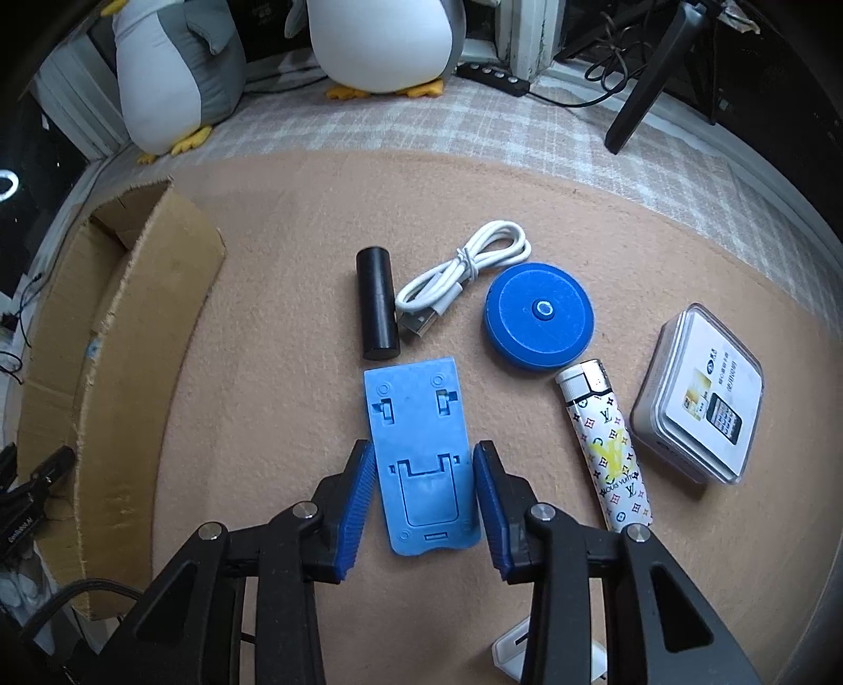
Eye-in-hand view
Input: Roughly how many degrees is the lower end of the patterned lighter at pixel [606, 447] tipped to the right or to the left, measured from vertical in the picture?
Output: Right by 18°.
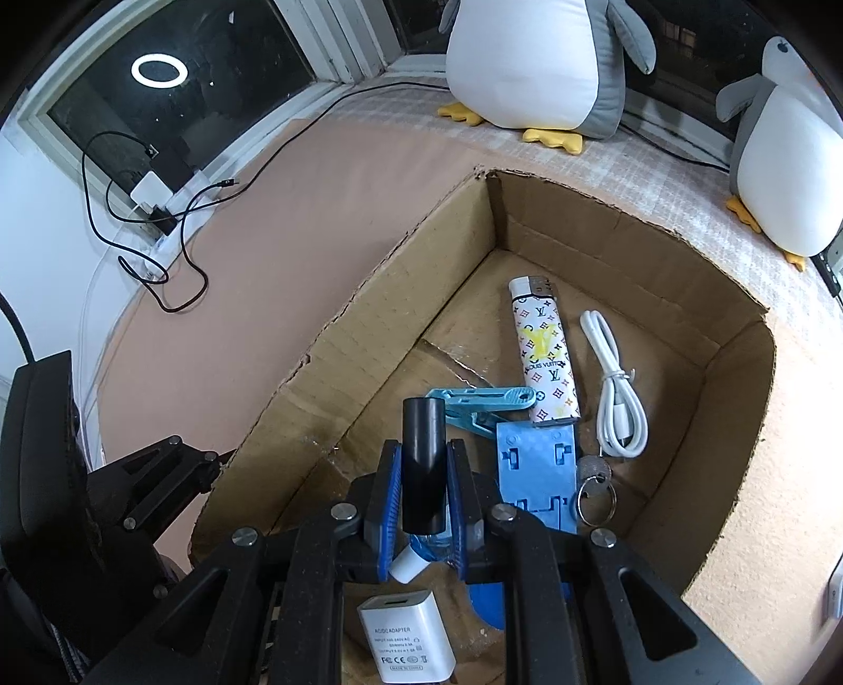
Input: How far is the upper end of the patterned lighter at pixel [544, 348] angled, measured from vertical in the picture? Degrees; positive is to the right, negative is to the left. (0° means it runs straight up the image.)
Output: -13
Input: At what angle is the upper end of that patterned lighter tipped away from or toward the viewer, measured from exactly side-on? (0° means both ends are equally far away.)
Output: Away by 30°.
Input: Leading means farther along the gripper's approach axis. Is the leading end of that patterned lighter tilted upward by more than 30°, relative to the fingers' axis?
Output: Yep.
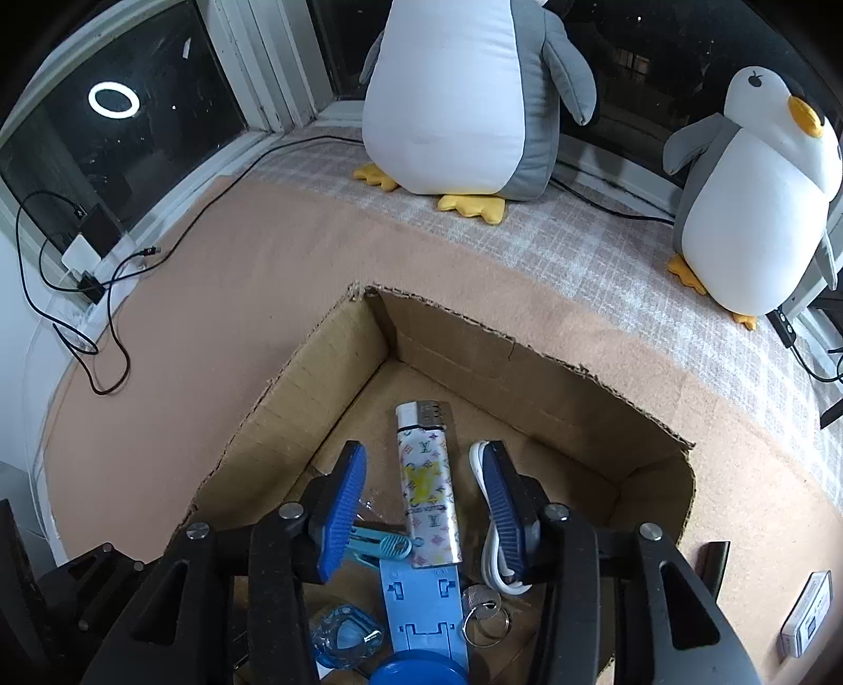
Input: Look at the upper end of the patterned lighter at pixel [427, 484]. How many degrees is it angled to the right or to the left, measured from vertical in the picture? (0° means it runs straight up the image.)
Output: Left by 8°.
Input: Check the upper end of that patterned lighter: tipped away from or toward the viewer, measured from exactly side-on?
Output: Away.
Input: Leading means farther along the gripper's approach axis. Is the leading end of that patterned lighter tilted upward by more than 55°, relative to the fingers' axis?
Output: Nope.
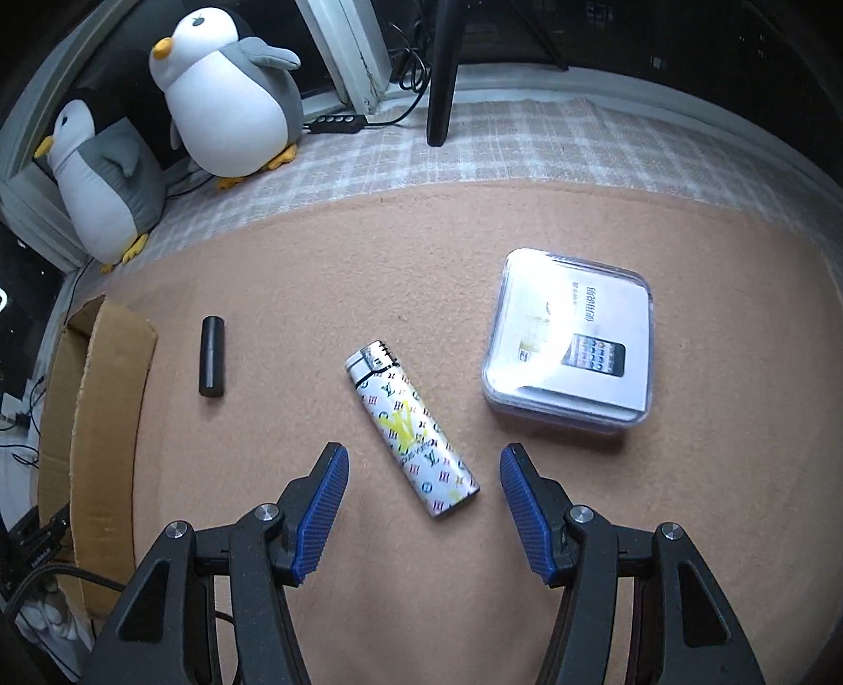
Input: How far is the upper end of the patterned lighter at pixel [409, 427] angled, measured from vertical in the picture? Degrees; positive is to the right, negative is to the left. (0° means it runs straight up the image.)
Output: -30
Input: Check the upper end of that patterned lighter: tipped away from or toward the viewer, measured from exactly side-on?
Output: Away.
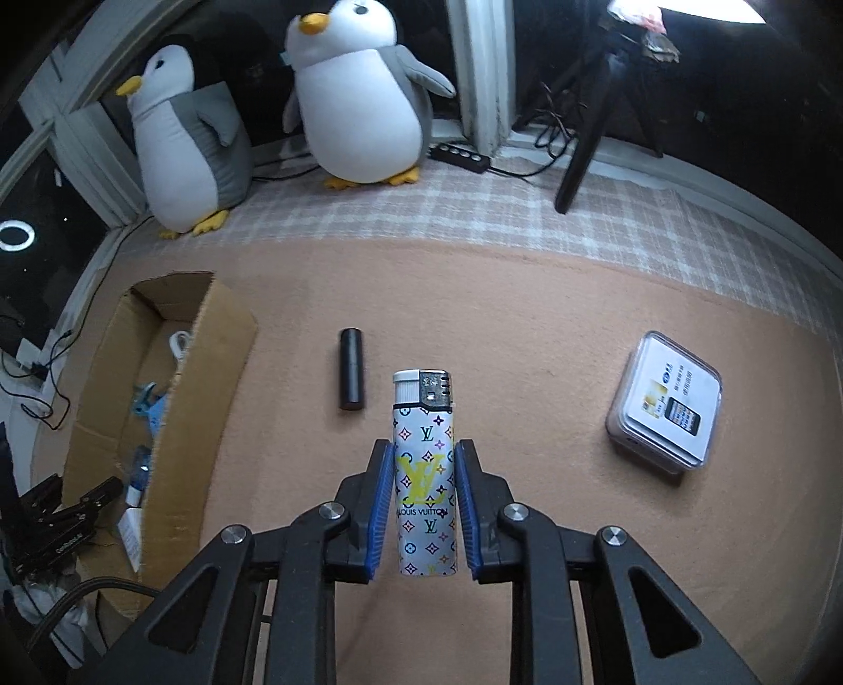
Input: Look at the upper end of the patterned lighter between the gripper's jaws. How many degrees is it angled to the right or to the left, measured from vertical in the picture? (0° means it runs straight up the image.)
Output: Left by 2°.
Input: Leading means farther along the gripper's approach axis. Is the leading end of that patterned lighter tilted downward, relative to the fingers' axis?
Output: Nope.
